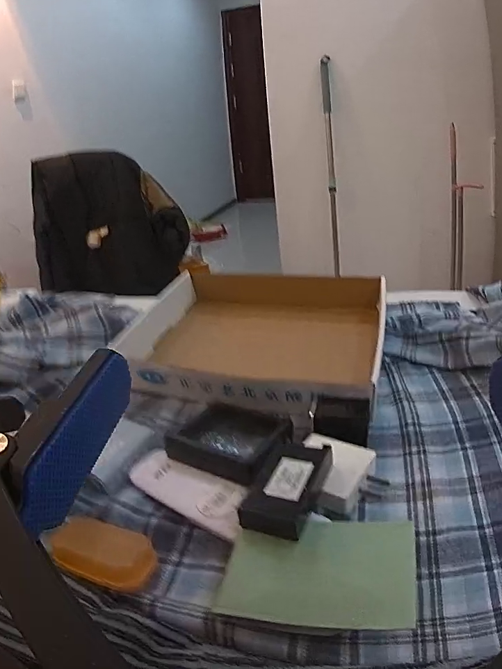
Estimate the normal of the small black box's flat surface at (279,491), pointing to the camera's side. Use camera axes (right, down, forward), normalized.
(-0.11, -0.89, -0.44)
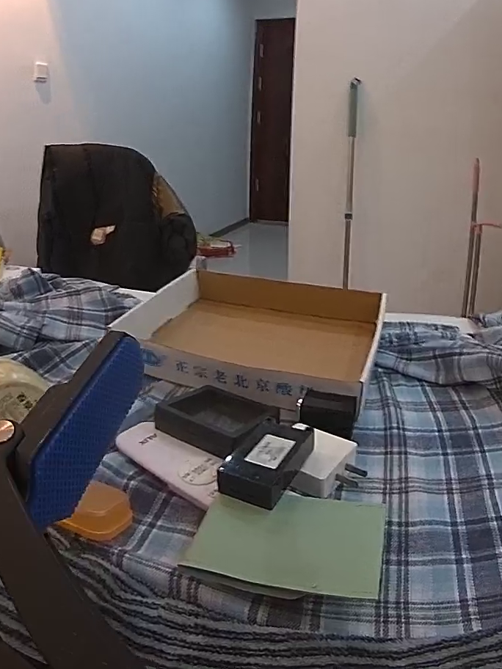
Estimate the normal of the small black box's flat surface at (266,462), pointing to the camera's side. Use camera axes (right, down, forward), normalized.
(0.02, -0.92, -0.38)
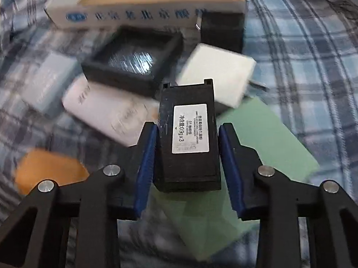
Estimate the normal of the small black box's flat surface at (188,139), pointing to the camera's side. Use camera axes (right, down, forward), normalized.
(-0.09, -0.45, -0.89)
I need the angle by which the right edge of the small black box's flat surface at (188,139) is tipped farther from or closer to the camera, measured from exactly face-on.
4° closer
